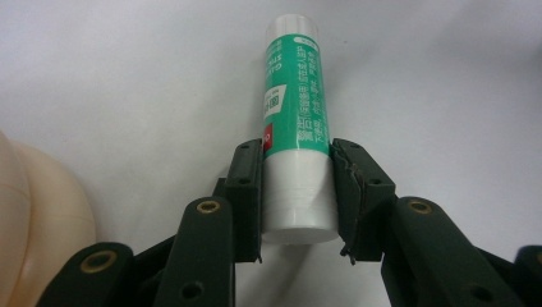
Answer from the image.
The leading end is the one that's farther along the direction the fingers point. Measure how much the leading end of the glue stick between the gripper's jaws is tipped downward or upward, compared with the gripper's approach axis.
47° upward
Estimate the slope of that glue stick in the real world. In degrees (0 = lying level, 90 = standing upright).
2°
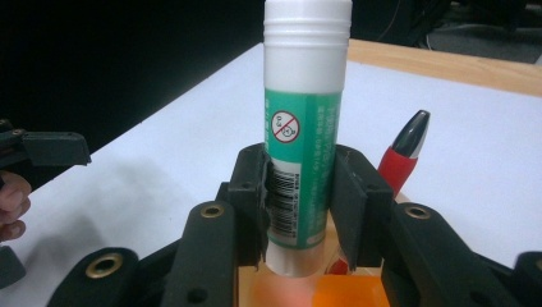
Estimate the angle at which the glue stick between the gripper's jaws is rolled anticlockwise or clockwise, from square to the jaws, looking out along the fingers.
1° clockwise
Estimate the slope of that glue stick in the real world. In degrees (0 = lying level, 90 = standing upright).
63°
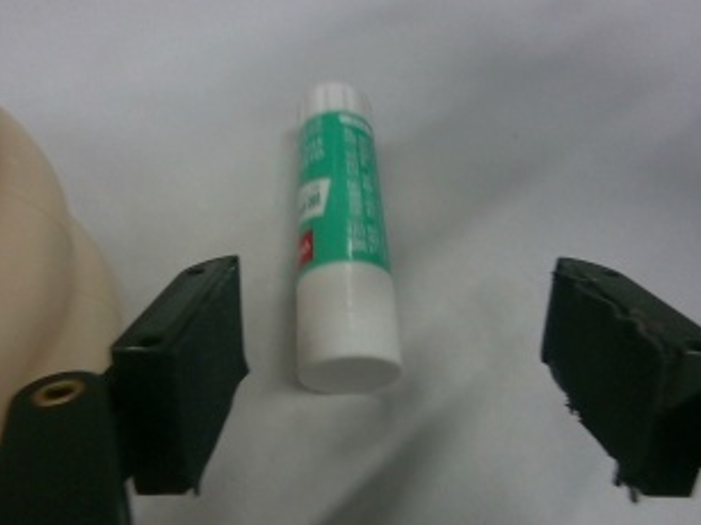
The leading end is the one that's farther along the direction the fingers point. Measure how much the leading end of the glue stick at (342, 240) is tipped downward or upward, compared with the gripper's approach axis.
42° upward
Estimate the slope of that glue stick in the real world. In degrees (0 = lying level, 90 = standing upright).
1°
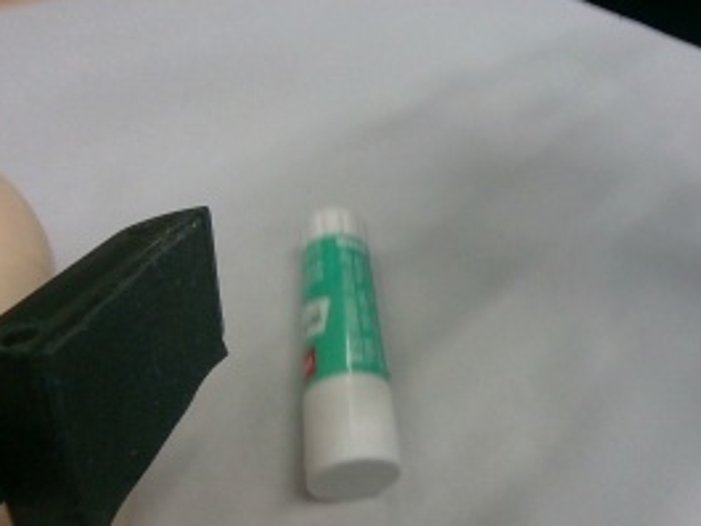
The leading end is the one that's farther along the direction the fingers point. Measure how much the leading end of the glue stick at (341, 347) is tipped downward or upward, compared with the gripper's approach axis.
27° upward
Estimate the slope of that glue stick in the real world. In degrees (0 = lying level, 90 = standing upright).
1°
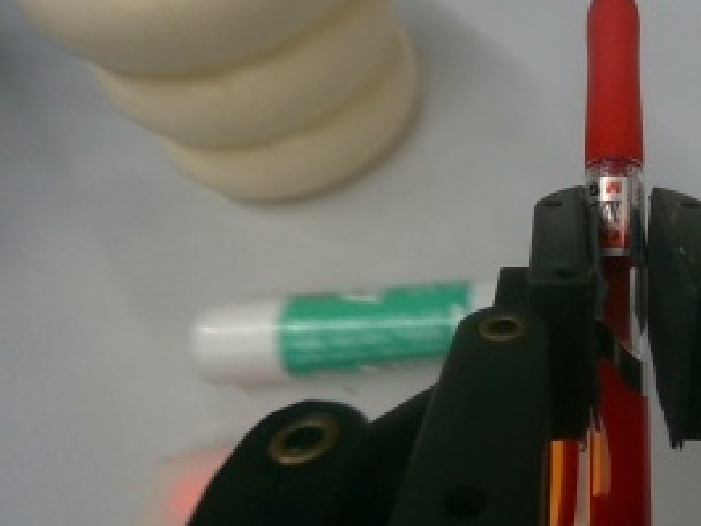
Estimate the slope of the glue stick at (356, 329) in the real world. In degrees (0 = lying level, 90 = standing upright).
2°
